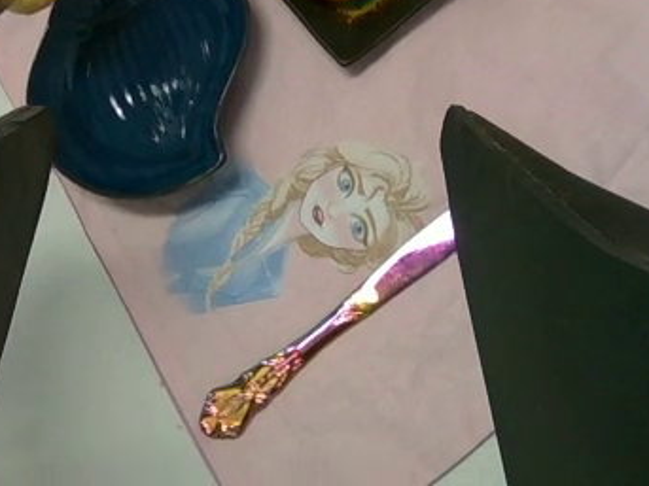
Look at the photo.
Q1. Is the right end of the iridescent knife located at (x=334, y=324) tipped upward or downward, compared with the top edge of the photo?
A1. upward

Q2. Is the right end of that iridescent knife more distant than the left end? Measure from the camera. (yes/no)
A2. no

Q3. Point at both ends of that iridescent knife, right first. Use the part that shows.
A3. (x=457, y=222) and (x=202, y=433)

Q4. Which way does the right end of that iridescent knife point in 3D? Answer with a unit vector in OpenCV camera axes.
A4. x=0.77, y=-0.62, z=-0.13

